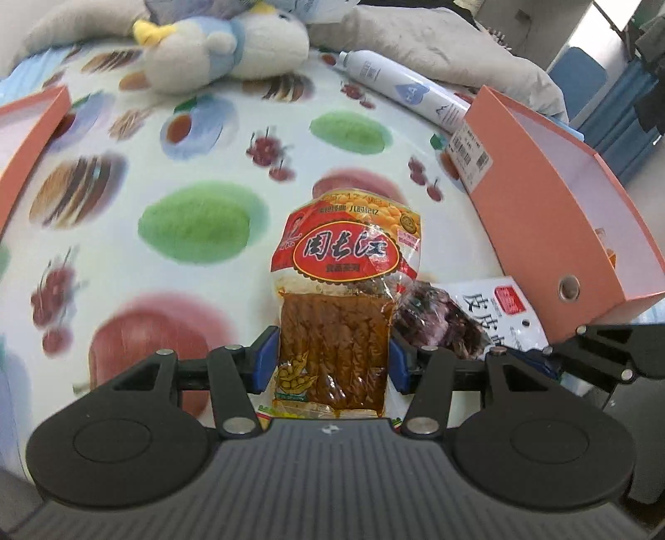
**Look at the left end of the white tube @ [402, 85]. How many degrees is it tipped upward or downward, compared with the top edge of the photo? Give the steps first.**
Ends: left [339, 53]; right [462, 123]
Result: upward by 30 deg

